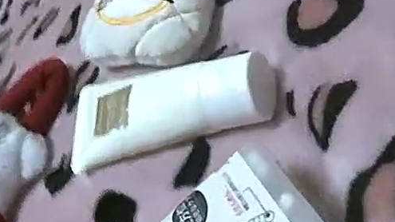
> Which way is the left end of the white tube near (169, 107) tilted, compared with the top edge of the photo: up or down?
Down
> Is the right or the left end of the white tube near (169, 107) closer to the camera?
Right
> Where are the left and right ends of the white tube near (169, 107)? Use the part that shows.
(63, 137) and (276, 81)
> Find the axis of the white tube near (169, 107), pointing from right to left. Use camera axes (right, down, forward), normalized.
(-0.80, 0.18, 0.57)
